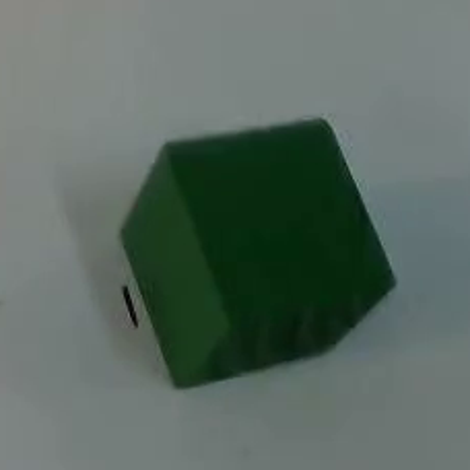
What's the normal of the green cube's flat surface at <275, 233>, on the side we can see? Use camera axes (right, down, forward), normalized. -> x=0.29, y=-0.42, z=-0.86
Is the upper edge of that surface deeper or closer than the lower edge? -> Deeper
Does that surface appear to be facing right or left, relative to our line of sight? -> Right
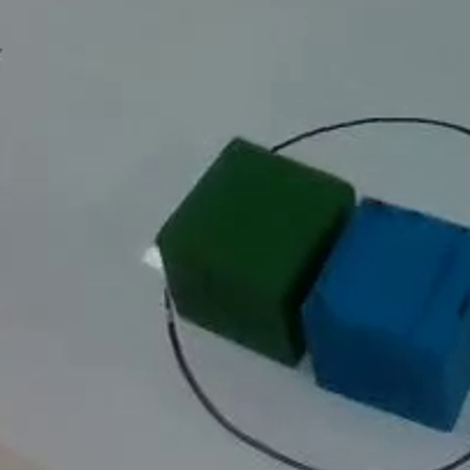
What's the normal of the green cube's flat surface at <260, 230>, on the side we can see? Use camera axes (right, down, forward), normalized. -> x=-0.14, y=-0.57, z=-0.81
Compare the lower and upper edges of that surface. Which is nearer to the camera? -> Lower
